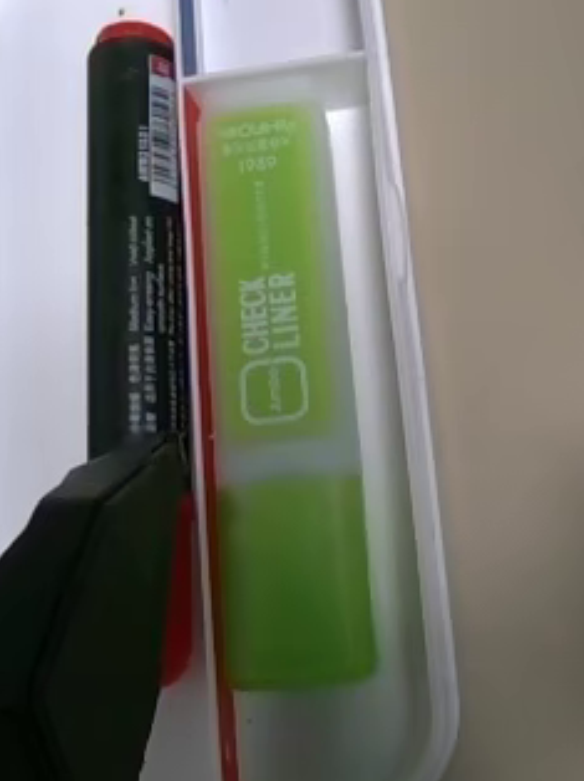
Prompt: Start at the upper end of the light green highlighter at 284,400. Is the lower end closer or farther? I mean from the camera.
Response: closer

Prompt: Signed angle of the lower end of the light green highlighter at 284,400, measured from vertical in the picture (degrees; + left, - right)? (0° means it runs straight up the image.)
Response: -4

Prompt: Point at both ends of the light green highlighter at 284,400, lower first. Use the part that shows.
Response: 302,689 and 266,105

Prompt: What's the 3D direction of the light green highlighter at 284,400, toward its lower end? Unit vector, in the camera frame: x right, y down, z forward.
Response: (0.06, 0.96, -0.28)

